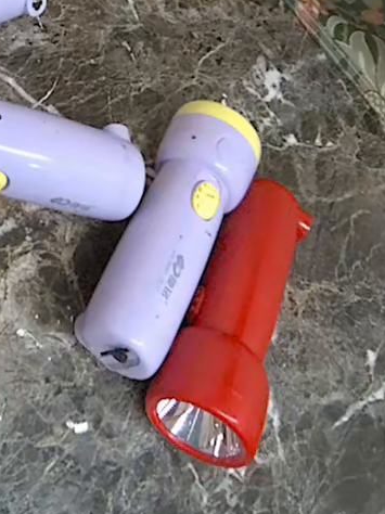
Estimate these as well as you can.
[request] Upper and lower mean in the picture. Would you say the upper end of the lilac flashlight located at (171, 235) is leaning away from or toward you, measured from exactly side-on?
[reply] away from me
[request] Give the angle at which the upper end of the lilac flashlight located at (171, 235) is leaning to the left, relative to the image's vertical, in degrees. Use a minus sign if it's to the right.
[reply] -24
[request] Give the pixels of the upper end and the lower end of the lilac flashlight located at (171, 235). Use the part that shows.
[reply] (229, 107) and (110, 370)
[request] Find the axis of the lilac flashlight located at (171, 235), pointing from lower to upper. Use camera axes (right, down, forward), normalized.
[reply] x=0.39, y=-0.79, z=0.47
